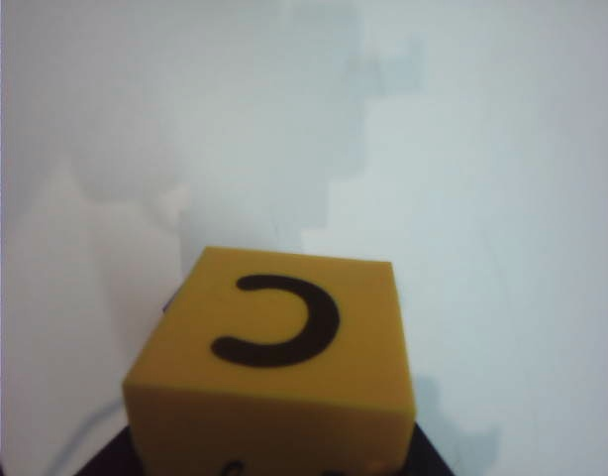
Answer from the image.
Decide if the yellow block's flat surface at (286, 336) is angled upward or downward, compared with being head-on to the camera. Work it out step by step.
Normal (right, down, forward): (0.05, -0.88, -0.47)
Result: Upward.

